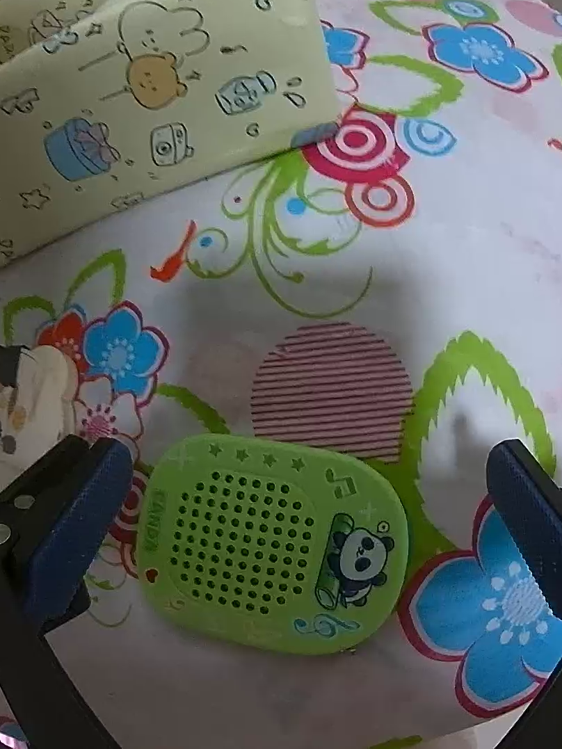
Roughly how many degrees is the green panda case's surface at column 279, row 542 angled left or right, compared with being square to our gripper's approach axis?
6 degrees left
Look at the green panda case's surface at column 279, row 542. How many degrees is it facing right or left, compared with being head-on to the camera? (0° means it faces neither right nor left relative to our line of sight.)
9 degrees left
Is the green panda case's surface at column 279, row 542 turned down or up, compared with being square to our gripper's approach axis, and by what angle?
38 degrees up
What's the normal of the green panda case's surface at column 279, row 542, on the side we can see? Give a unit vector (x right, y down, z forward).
[-0.14, -0.27, -0.95]
